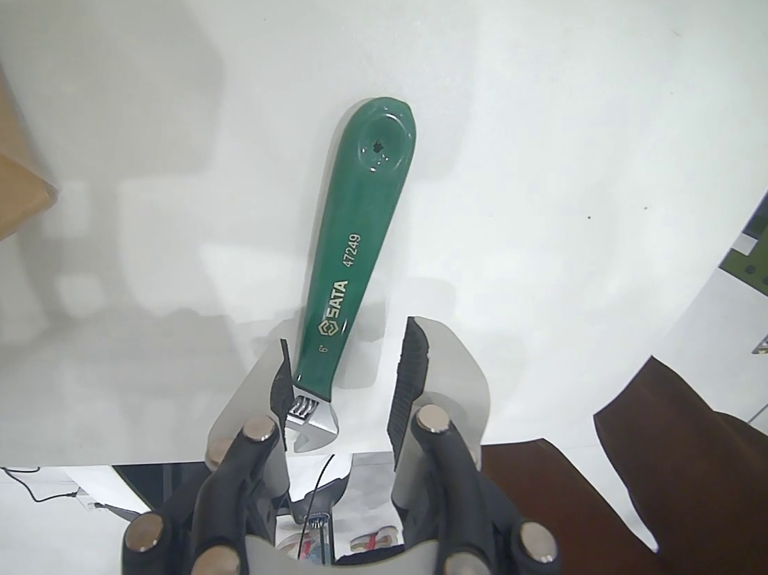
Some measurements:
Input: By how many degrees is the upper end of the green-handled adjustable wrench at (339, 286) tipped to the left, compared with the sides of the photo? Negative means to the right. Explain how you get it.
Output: Ends: upper (384, 96); lower (300, 452)
Result: -13
